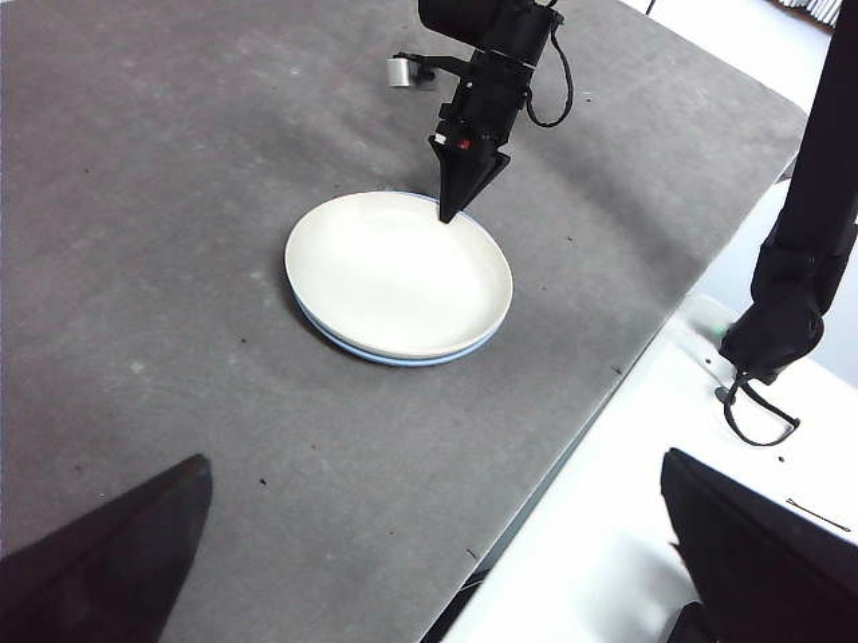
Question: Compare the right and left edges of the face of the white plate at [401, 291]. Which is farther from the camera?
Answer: Right

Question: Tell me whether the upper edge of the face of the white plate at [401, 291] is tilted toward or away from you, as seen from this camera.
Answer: Away

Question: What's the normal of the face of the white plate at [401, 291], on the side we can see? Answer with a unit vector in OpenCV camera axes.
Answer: (0.19, -0.56, -0.81)

